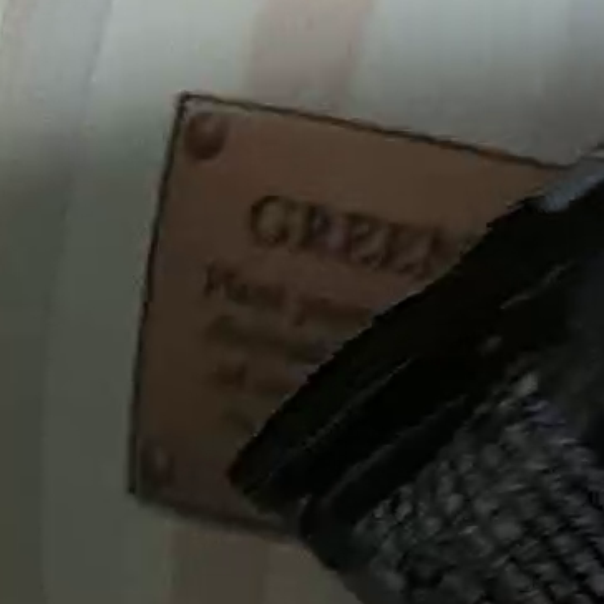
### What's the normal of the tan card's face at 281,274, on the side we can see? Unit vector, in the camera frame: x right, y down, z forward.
x=-0.38, y=0.14, z=-0.91

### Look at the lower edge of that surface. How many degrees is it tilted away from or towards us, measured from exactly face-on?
7° away from us

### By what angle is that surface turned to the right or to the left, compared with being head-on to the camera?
24° to the left

